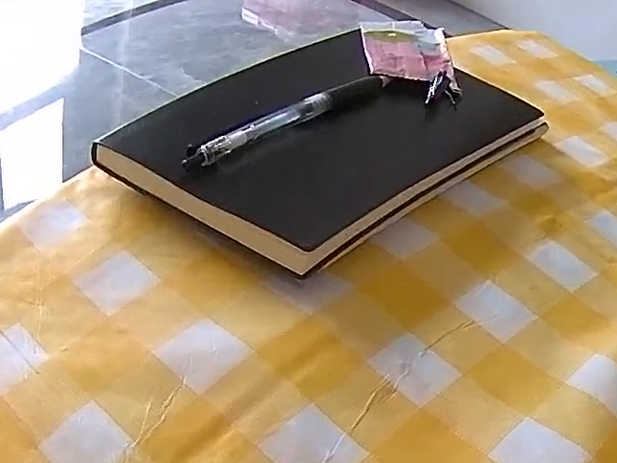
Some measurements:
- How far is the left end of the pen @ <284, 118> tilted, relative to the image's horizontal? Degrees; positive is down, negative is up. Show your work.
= Ends: left <183, 164>; right <389, 80>
Result: 22
